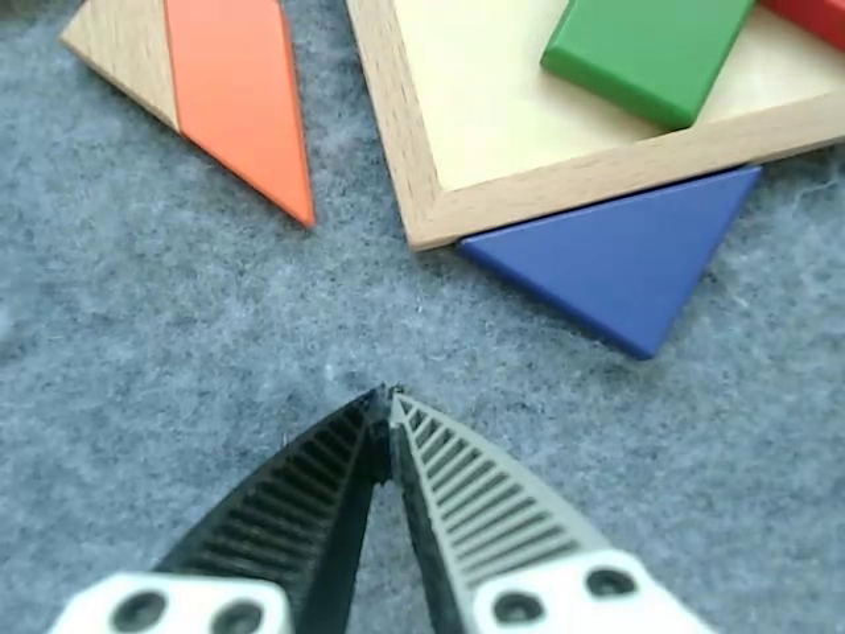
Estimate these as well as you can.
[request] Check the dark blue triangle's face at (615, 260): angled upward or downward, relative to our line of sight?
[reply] Up
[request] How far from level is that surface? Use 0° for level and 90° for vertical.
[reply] 2°
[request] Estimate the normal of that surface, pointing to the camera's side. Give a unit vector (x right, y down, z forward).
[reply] (-0.03, -0.08, -1.00)
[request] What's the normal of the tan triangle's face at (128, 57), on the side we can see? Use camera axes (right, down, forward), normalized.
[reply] (-0.03, -0.03, -1.00)
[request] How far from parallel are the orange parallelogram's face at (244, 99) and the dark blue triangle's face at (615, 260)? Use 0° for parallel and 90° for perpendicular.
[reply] 3°
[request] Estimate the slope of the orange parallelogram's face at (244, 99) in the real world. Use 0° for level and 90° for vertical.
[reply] 1°
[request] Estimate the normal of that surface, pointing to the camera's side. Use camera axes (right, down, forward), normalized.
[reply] (-0.02, -0.03, -1.00)
